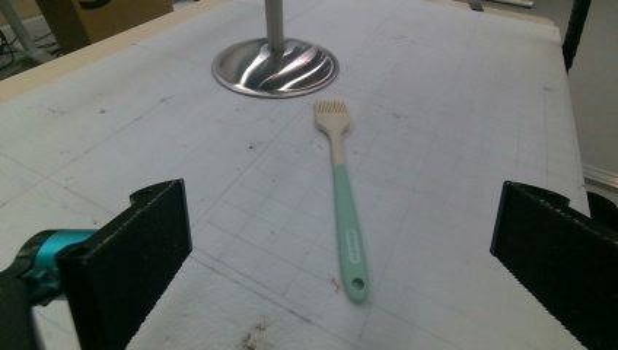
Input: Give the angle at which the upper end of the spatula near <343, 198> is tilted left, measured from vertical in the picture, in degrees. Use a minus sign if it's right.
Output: 7
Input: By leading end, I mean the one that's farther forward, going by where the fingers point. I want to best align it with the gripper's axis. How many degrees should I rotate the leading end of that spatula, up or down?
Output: Turn it 28° down.
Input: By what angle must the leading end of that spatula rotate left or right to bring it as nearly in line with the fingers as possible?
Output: Turn it 2° right.
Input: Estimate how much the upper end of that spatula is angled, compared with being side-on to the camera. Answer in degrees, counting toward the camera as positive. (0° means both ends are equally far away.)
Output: -45
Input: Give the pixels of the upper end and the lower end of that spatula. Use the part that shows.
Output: <330, 99> and <357, 302>
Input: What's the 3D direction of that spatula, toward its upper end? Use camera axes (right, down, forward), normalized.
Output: x=-0.02, y=-0.71, z=0.70
